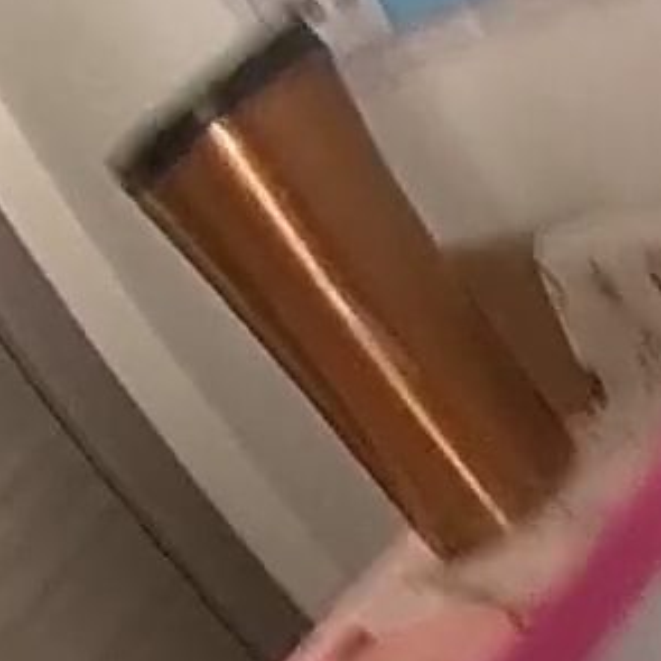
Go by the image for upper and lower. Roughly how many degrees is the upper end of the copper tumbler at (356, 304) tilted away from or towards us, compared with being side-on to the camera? towards by 17°
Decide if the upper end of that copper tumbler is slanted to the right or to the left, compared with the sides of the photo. left
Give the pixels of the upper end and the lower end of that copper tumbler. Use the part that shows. (204, 78) and (520, 526)
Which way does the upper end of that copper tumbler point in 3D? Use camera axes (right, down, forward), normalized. [-0.59, -0.75, -0.29]
